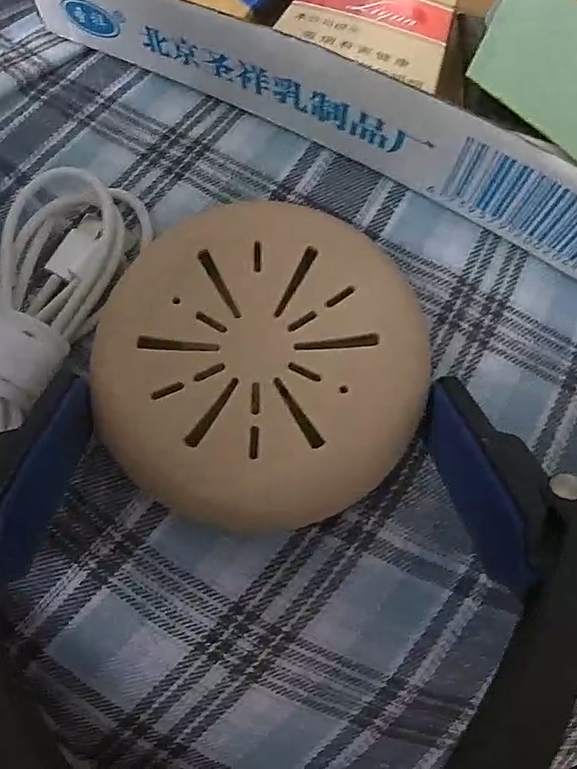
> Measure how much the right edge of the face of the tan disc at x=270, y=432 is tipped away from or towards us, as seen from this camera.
0 degrees
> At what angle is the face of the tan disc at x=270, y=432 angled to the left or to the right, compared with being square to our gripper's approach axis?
Left by 3 degrees
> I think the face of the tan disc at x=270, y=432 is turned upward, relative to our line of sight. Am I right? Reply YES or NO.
YES
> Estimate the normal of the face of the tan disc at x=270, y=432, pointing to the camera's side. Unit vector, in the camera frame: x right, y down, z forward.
[0.03, -0.25, -0.97]
